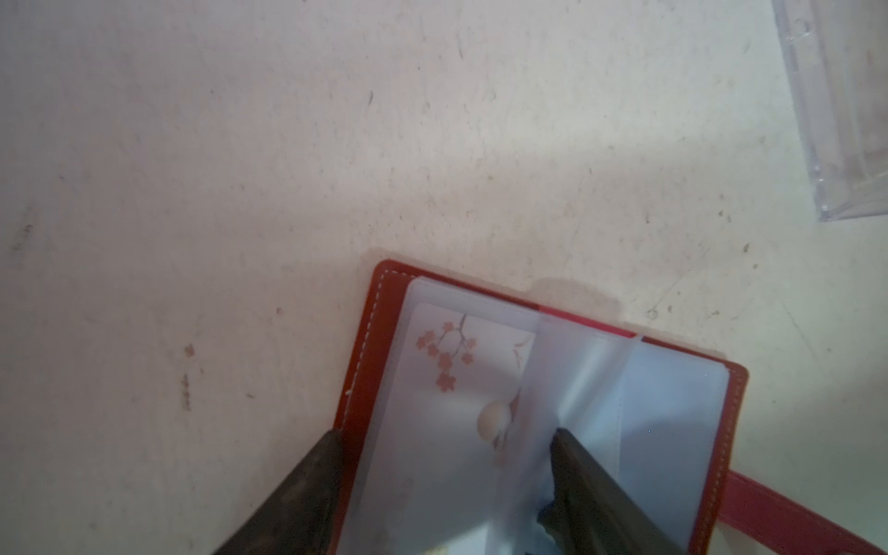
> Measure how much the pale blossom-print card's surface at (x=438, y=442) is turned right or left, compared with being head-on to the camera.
15° right
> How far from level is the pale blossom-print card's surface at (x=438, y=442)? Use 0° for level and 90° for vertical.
1°
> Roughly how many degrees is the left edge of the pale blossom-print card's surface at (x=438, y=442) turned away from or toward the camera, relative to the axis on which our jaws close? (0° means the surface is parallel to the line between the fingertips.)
13° toward the camera
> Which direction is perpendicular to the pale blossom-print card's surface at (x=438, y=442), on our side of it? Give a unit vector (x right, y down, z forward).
x=0.24, y=0.06, z=-0.97
